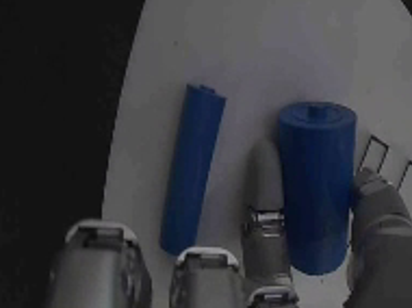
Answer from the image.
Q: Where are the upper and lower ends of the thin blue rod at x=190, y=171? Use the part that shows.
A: x=208, y=86 and x=176, y=257
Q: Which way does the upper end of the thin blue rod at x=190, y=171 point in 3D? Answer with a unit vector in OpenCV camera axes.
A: [0.25, -0.95, -0.21]
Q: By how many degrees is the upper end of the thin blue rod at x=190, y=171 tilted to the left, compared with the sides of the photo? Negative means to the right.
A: -11
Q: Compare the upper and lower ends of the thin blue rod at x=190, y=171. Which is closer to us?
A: Upper.
